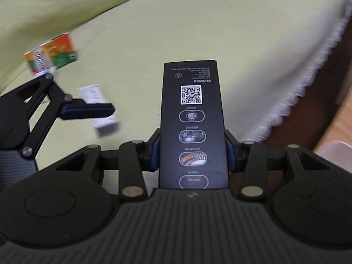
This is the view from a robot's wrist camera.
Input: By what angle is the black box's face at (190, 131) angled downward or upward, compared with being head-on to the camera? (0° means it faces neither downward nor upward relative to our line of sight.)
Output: up by 21 degrees
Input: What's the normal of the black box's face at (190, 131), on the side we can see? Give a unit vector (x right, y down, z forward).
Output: x=-0.12, y=-0.36, z=-0.93
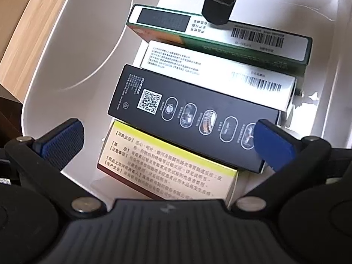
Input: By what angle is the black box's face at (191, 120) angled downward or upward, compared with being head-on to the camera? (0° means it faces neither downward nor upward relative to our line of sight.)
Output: up by 6 degrees
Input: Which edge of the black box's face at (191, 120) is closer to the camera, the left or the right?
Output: right
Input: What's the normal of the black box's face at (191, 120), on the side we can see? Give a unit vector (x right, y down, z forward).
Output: x=-0.39, y=-0.06, z=-0.92
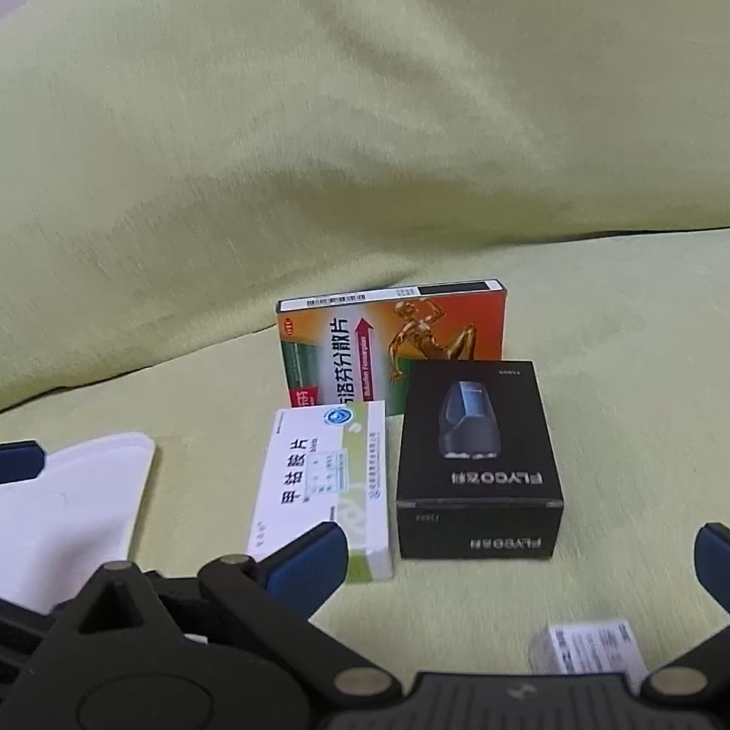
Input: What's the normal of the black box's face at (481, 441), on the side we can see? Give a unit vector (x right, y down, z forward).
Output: x=-0.10, y=-0.85, z=-0.52
